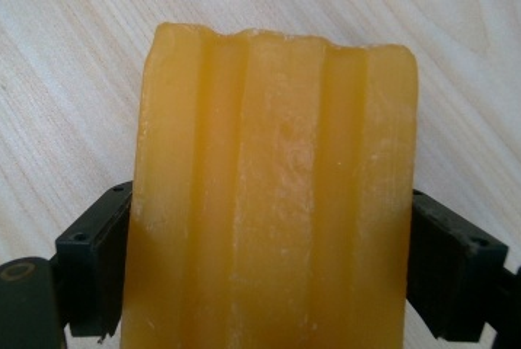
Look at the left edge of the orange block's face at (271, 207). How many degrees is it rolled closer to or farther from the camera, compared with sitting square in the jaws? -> 1 deg farther from the camera
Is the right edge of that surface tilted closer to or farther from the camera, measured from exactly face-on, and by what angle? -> 7 deg farther from the camera
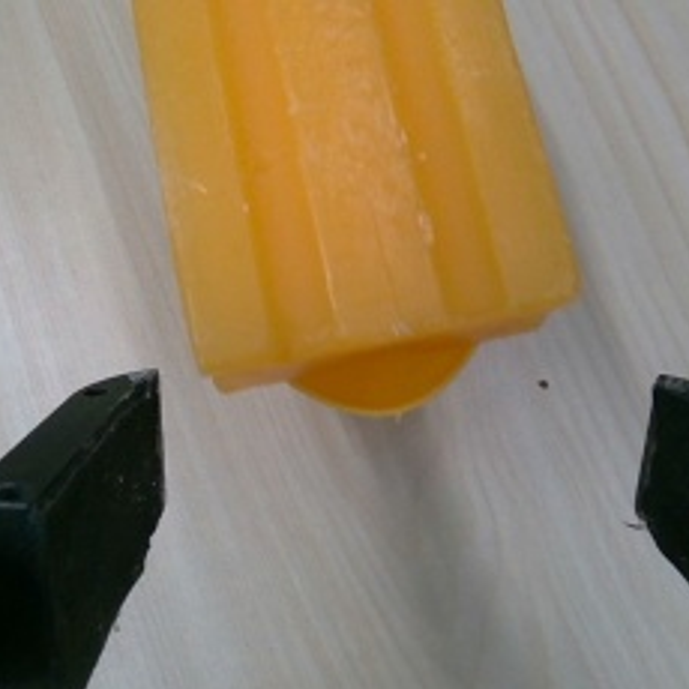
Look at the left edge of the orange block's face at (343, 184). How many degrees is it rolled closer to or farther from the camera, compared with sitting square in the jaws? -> 0 deg
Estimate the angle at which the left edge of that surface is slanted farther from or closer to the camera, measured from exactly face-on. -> 1 deg closer to the camera
